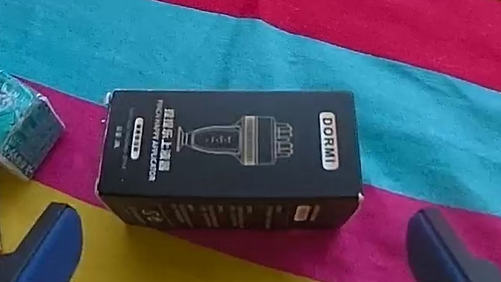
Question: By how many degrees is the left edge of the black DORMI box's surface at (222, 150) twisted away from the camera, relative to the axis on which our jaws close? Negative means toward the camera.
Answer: 1

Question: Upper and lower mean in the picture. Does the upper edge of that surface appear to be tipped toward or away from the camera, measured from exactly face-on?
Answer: Away.

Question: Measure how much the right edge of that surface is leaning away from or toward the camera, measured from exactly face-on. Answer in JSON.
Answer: {"direction": "toward", "degrees": 3}

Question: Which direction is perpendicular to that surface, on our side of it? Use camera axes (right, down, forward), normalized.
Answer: x=0.00, y=-0.40, z=-0.92

